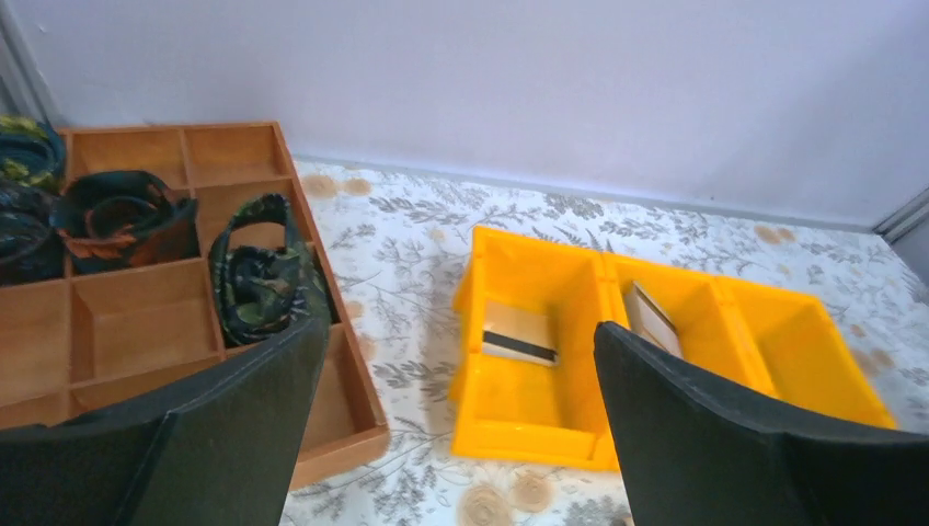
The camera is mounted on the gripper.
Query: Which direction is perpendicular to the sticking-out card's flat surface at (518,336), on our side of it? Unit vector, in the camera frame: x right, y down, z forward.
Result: [0.25, -0.62, -0.74]
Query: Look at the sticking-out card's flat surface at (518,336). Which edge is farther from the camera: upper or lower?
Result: Upper
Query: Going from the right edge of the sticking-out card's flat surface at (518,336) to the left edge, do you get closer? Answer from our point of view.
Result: Yes
